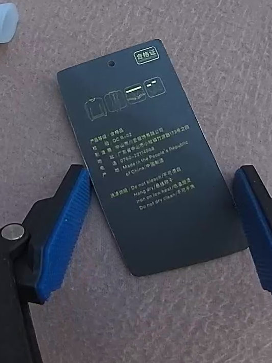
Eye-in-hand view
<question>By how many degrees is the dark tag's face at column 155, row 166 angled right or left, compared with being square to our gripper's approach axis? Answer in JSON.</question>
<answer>{"direction": "none", "degrees": 0}</answer>
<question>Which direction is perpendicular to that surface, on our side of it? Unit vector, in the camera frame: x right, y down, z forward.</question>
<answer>[-0.08, -0.03, -1.00]</answer>
